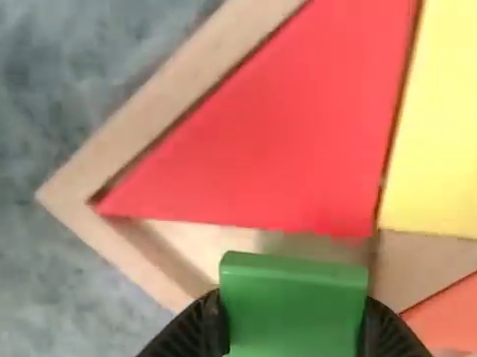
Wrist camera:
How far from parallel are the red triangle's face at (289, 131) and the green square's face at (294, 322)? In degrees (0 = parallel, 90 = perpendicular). 4°
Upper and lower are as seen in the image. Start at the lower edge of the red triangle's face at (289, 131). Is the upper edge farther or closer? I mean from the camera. closer
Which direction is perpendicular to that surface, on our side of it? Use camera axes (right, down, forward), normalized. x=-0.19, y=0.38, z=-0.91
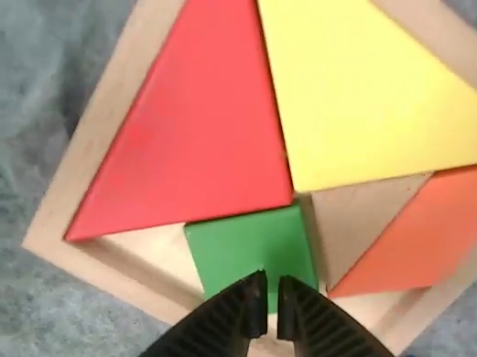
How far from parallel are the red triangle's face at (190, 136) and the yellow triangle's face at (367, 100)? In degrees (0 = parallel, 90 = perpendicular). 3°
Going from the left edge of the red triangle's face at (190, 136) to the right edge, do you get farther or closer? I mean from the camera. closer
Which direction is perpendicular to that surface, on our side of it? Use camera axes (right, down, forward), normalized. x=-0.17, y=0.31, z=-0.94
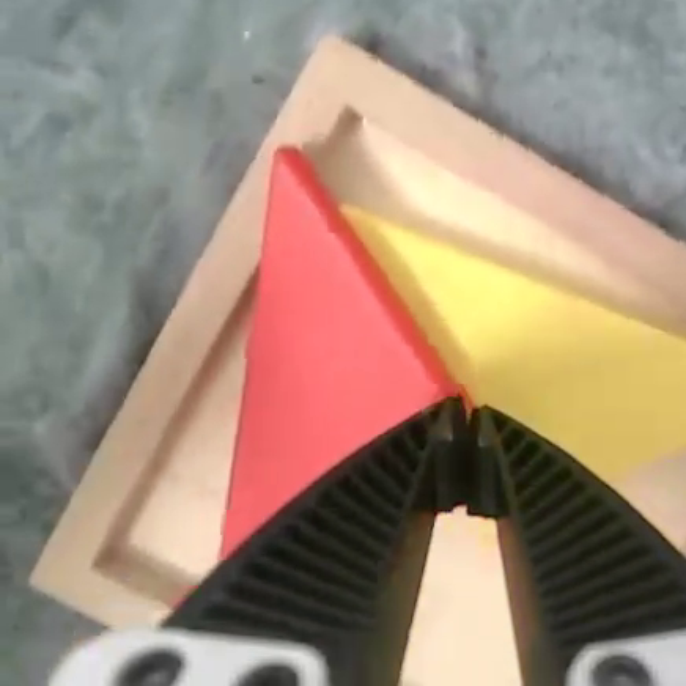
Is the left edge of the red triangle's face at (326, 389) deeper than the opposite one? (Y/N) Y
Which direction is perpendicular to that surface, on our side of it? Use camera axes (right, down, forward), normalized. x=-0.46, y=0.06, z=-0.89
